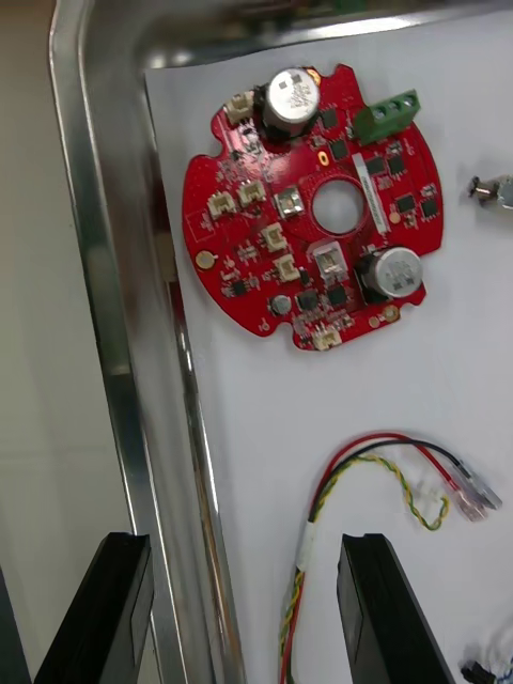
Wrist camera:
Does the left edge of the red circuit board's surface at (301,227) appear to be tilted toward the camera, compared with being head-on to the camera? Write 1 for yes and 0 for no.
1
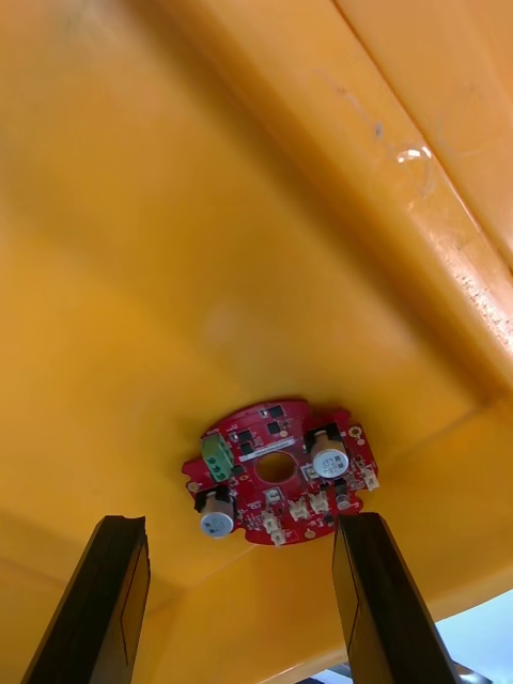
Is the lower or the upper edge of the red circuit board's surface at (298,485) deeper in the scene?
the lower edge
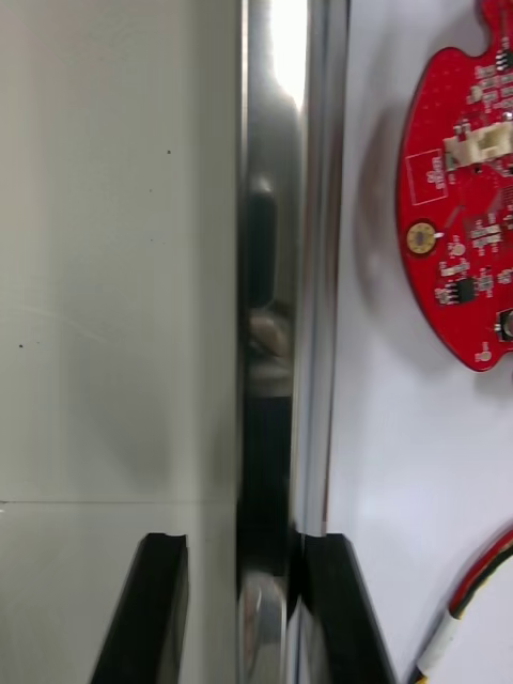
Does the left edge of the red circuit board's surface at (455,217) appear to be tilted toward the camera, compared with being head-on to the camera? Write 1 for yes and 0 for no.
1
